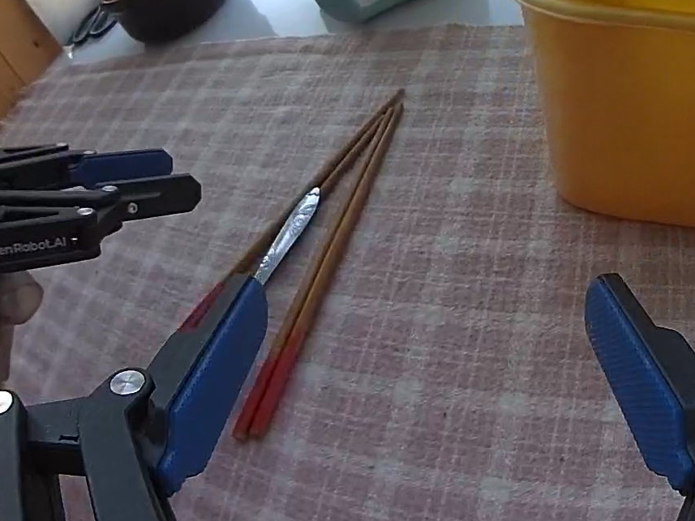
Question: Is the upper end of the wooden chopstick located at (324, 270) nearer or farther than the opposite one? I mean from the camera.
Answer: Farther

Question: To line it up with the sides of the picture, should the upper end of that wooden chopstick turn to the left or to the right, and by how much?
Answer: Turn it 24° left

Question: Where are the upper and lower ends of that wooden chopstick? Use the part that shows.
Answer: (401, 102) and (252, 436)

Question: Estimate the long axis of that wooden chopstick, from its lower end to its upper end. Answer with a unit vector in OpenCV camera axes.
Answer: [0.37, -0.86, 0.35]

